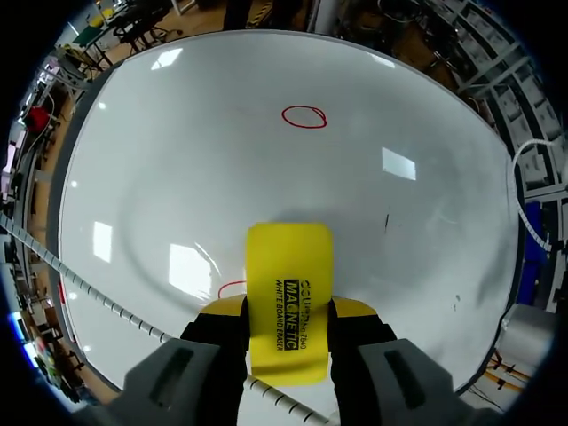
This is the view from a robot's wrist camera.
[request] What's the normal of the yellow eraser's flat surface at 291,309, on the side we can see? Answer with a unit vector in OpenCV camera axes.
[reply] x=0.04, y=-0.21, z=-0.98
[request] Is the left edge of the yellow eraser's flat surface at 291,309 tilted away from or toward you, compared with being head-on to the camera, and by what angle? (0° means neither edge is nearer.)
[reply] Toward by 5°.
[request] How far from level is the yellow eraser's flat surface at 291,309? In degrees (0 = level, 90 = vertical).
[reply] 7°.
